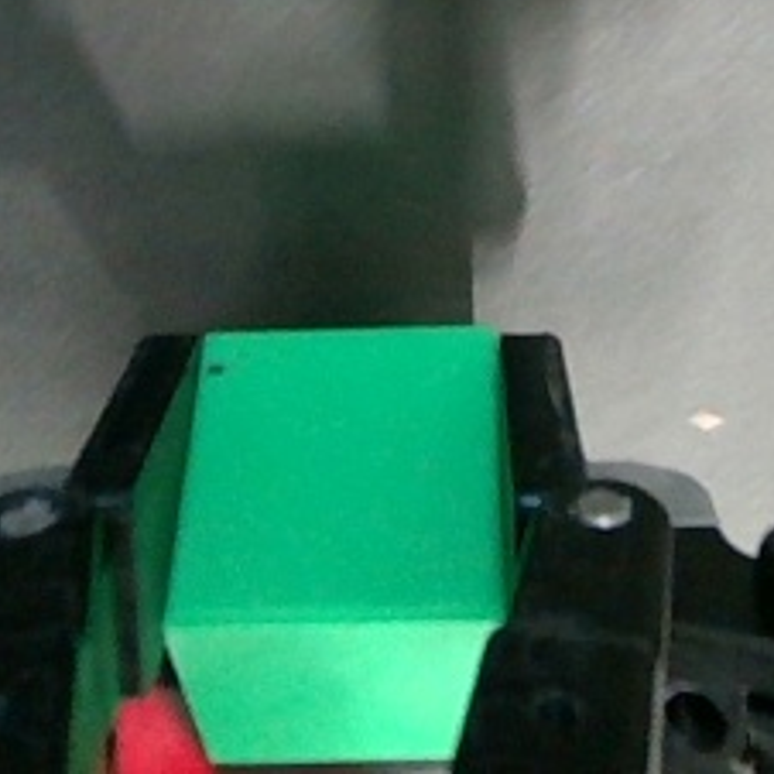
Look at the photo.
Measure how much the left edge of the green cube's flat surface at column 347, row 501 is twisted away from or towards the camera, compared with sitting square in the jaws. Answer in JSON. {"direction": "none", "degrees": 0}
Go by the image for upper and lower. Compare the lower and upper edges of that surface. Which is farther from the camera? the upper edge
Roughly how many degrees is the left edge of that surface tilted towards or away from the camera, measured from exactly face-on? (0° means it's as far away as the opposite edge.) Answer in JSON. {"direction": "away", "degrees": 5}
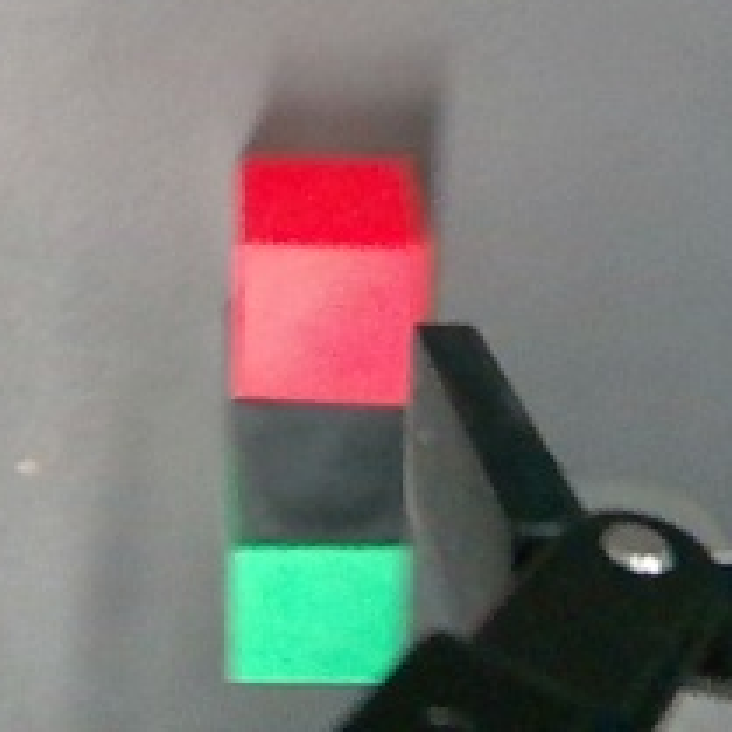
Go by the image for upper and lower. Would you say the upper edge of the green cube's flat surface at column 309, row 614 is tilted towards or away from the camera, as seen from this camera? towards
